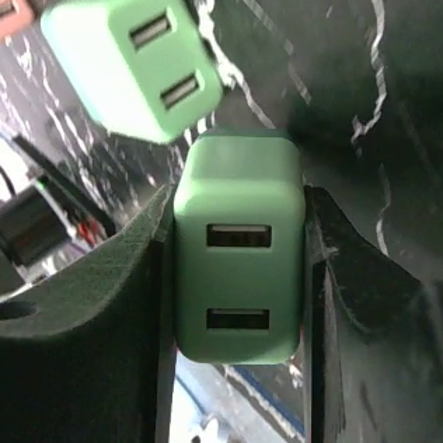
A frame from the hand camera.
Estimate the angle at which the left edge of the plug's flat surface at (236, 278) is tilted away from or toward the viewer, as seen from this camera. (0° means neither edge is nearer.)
away from the viewer by 3 degrees

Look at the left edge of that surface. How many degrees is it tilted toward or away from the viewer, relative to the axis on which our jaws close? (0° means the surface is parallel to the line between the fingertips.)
0 degrees

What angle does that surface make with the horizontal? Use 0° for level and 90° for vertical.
58 degrees

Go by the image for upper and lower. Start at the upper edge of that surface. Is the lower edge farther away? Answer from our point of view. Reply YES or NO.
YES

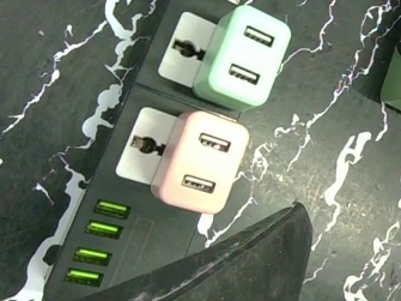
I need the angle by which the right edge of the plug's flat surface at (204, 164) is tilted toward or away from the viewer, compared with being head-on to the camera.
away from the viewer by 9 degrees

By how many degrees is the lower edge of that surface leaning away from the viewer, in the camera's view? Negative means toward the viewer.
4

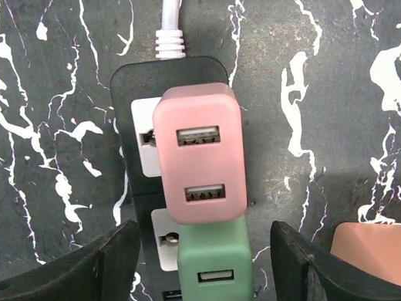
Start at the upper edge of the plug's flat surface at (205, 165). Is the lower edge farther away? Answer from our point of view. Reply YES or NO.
YES

